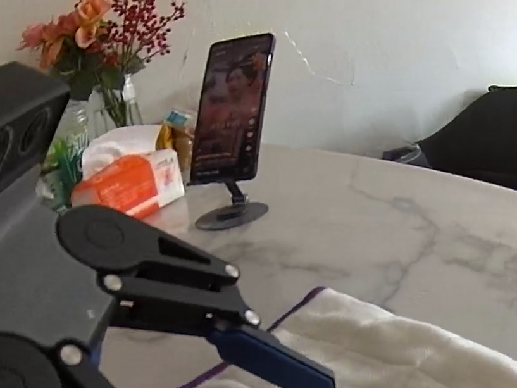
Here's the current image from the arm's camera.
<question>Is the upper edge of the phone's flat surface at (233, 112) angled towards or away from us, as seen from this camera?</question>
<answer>Away.</answer>
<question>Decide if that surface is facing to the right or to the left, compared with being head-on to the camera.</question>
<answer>Left.</answer>
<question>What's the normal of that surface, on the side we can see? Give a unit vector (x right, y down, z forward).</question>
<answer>[-0.41, -0.11, -0.90]</answer>
